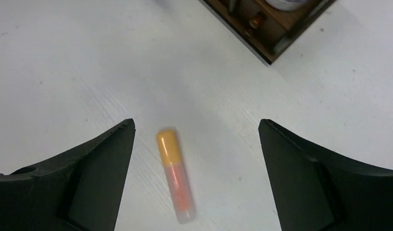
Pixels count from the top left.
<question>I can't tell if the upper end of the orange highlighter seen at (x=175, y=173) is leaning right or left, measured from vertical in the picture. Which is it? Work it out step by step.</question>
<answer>Ends: upper (x=164, y=129); lower (x=187, y=222)
Result: Left</answer>
